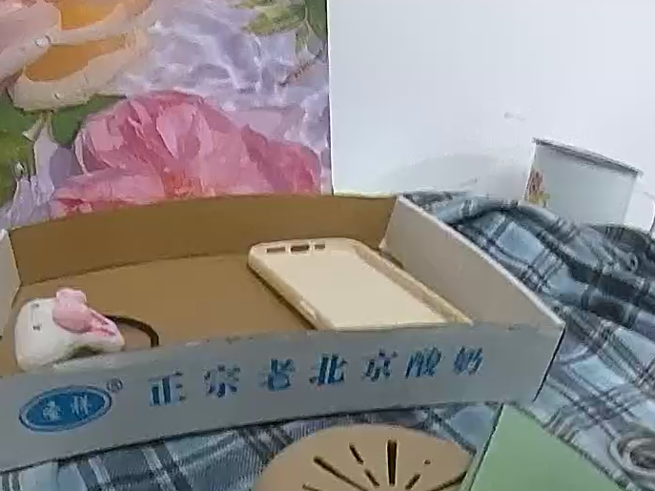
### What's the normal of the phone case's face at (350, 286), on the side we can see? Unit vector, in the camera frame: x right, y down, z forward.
(0.12, -0.93, -0.35)

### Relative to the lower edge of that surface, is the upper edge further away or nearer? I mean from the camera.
Further away

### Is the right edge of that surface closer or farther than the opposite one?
Farther

